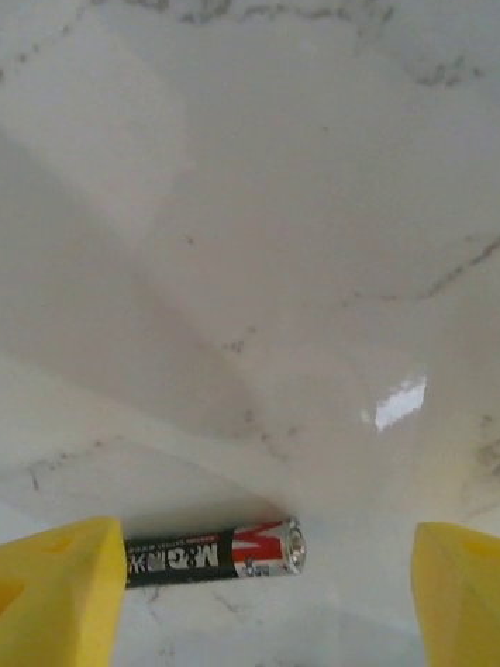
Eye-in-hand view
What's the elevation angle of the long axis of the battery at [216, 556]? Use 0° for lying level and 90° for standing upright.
1°
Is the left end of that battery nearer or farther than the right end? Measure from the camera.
farther
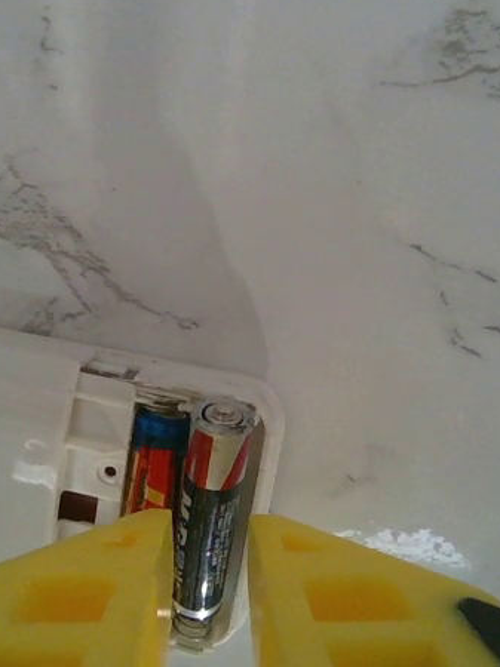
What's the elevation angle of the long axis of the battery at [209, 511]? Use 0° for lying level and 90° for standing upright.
3°
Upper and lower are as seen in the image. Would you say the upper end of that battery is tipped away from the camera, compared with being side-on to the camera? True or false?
false
